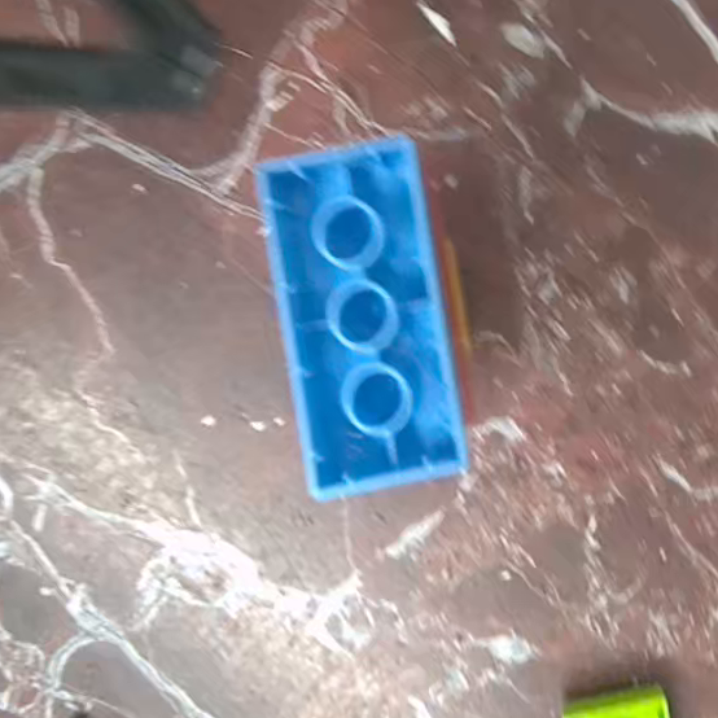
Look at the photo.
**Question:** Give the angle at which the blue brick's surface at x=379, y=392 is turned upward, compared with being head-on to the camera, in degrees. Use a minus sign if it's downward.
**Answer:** -2

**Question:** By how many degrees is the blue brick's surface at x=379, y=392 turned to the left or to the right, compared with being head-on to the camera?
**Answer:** 10° to the left

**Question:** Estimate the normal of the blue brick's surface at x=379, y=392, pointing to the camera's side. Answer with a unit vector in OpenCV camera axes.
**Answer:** [-0.19, 0.00, -0.98]

